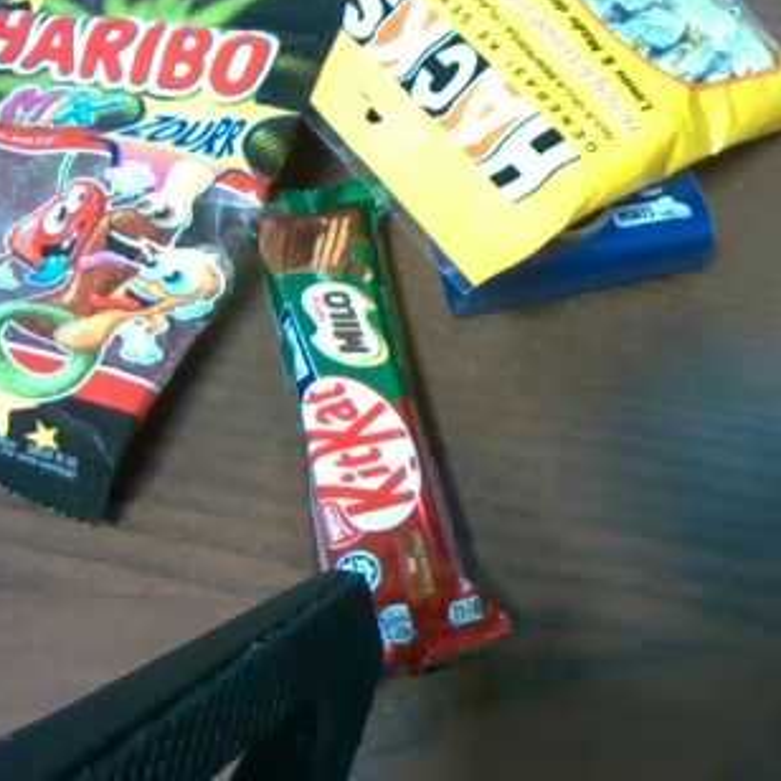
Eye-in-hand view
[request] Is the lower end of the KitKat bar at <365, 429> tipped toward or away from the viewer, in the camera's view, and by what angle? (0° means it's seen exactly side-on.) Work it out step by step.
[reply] Ends: lower <427, 669>; upper <306, 190>
Axis, upper to lower (right, down, forward): (0.22, 0.83, -0.51)
Result: 31 degrees toward
